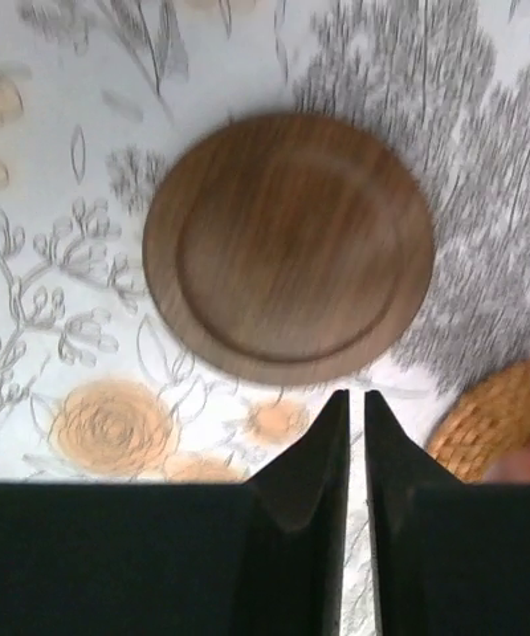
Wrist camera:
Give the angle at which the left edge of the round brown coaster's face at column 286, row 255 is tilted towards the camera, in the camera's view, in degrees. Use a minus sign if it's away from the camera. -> 2
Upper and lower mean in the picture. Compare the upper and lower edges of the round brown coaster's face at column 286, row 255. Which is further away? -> Lower.
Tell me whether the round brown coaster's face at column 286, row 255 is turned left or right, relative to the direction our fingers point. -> Right.
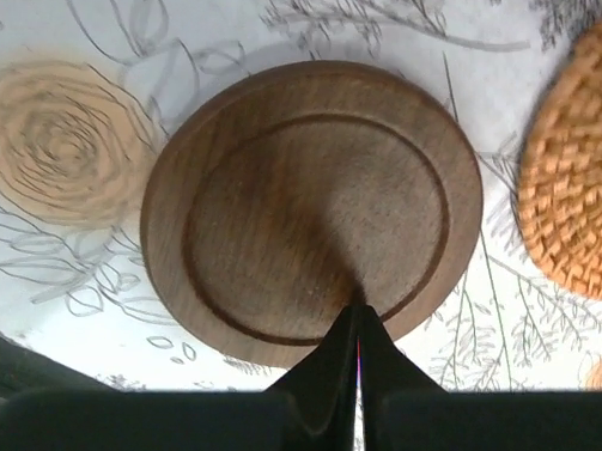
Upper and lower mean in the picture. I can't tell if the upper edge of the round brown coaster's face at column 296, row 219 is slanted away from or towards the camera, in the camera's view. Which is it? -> Towards.
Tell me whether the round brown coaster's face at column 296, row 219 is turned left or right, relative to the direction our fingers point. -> Right.
